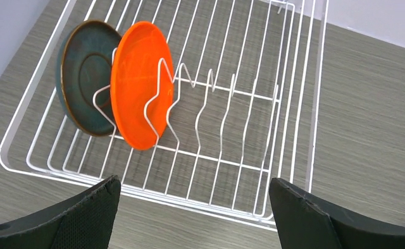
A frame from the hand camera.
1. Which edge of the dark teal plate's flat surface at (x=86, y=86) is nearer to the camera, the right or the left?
Left.
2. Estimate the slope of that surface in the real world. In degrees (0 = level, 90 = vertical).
69 degrees.
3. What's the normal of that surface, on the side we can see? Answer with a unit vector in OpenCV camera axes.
(0.94, 0.03, -0.35)
